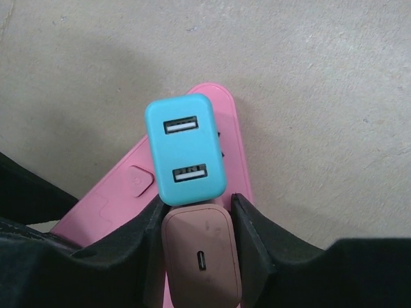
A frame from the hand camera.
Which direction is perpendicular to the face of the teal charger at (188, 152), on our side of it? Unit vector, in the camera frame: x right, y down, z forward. (-0.04, 0.04, -1.00)
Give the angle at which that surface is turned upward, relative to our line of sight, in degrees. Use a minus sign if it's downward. -2
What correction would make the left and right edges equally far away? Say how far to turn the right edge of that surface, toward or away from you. turn it 5 deg away from me
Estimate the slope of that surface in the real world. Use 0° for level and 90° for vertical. 8 deg
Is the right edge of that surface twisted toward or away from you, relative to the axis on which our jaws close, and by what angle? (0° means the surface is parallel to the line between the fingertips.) 2 deg toward me
